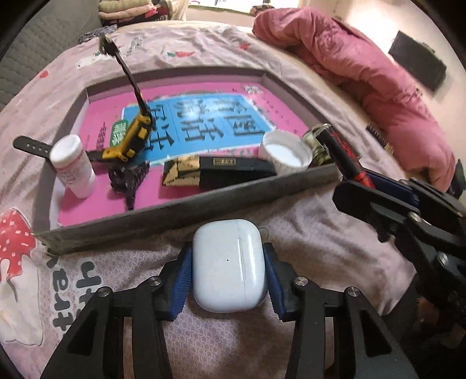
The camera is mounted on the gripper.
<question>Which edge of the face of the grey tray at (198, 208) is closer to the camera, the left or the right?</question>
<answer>left</answer>
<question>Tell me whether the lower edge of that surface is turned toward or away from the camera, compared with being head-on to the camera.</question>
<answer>away</answer>
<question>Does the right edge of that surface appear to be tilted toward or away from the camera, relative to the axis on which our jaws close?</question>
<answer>away</answer>
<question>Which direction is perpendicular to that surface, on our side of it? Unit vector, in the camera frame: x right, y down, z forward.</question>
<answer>[0.37, 0.81, -0.45]</answer>
